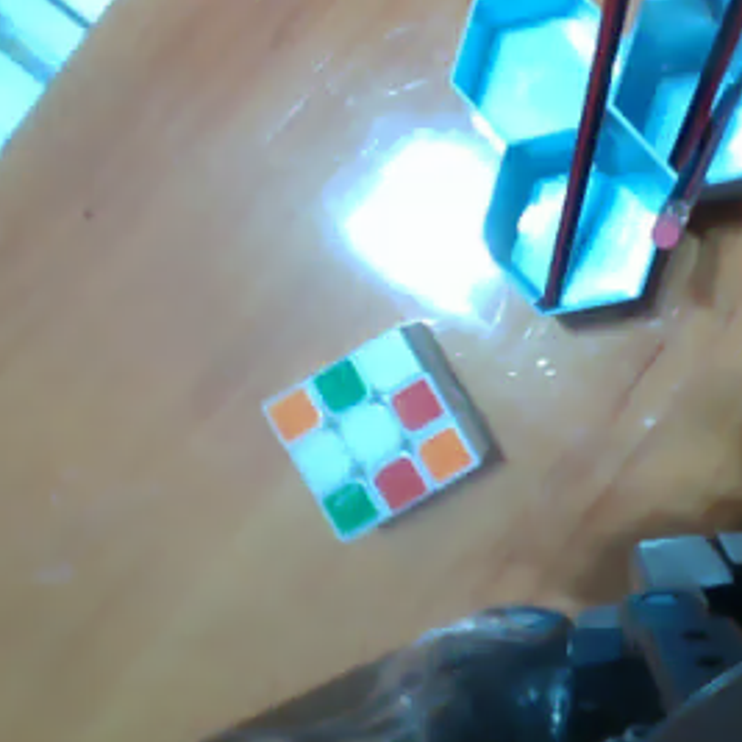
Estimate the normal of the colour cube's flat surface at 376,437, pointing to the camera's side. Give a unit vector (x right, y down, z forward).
x=-0.07, y=0.00, z=-1.00
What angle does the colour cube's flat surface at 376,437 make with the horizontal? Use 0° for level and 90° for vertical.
3 deg
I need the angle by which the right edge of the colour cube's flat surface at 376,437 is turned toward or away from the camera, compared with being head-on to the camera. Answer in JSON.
{"direction": "toward", "degrees": 3}
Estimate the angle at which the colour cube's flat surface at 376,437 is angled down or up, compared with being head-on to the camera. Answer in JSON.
{"direction": "down", "degrees": 3}
